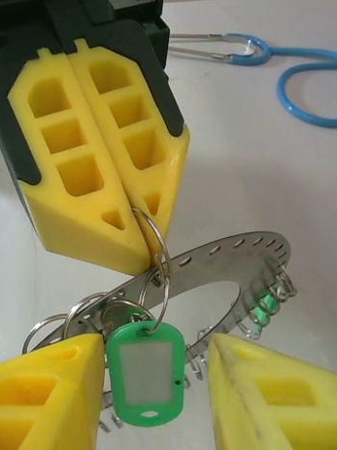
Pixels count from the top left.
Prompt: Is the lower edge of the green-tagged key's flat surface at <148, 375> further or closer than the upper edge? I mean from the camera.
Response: Further

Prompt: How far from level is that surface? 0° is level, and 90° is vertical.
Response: 54 degrees

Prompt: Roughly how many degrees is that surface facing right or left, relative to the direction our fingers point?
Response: Right by 3 degrees

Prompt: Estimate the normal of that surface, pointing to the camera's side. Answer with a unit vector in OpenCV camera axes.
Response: x=0.09, y=0.33, z=-0.94

